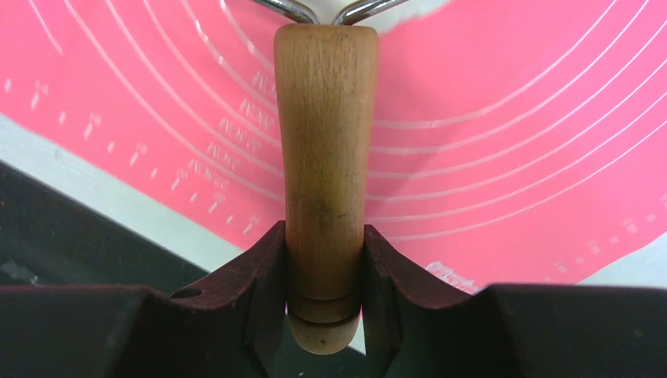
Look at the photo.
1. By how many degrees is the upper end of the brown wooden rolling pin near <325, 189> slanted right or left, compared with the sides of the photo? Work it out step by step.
Ends: upper <327, 24>; lower <324, 354>
Result: 1 deg right
